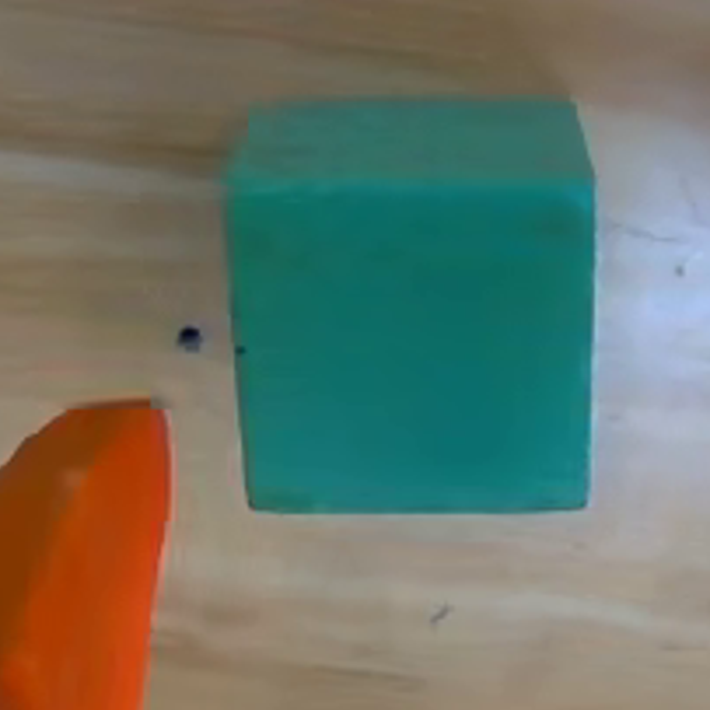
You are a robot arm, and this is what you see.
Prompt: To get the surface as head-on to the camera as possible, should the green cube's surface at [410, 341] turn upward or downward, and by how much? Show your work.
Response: Normal (right, down, forward): [-0.09, 0.38, -0.92]
Result: turn it up by 22 degrees

